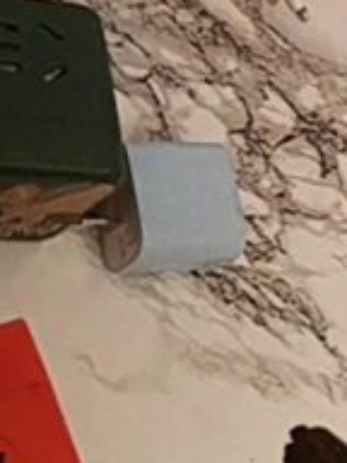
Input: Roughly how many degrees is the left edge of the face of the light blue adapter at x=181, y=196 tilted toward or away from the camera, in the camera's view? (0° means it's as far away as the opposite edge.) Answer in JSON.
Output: {"direction": "toward", "degrees": 34}
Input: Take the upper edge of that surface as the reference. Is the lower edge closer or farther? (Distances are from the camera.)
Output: closer
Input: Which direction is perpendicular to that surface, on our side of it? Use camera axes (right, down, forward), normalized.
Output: [0.52, -0.32, -0.80]
